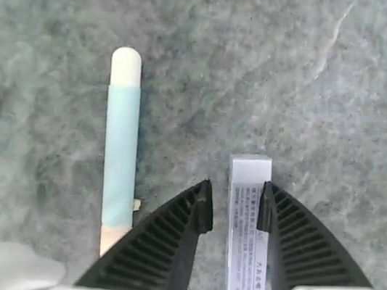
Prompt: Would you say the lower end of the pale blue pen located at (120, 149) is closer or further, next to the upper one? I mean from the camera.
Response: further

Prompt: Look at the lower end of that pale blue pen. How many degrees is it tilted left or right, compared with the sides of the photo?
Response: 3° left

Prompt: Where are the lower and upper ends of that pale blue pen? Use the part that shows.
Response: (114, 254) and (125, 47)

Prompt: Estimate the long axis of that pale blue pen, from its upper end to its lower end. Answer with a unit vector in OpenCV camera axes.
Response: [-0.08, 0.98, 0.16]

